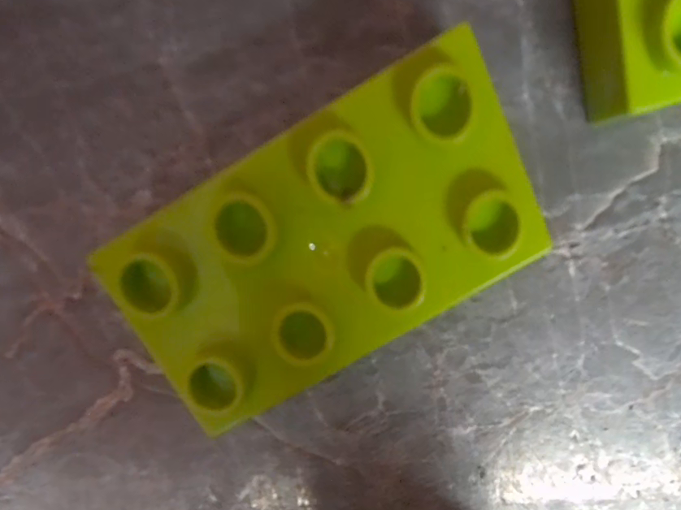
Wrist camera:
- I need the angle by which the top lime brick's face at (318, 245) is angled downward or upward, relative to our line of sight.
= 5 degrees down
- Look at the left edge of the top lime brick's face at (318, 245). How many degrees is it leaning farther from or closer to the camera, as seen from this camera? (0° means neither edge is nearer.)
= 7 degrees farther
